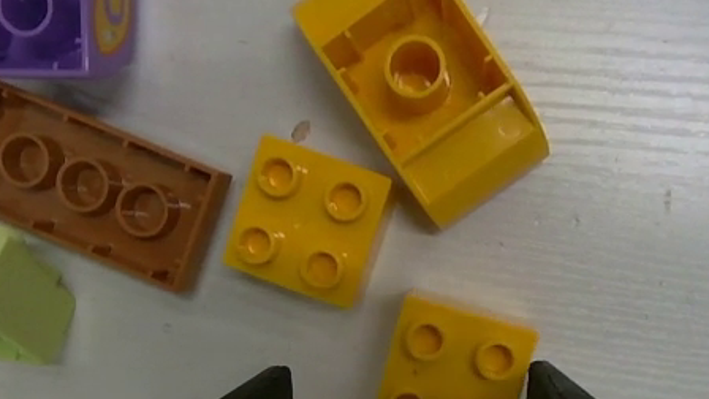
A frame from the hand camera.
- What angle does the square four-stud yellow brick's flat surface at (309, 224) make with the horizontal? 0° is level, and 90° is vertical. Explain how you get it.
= Normal (right, down, forward): x=-0.17, y=-0.03, z=-0.98
Up: x=-0.18, y=-0.05, z=-0.98
Result: 1°
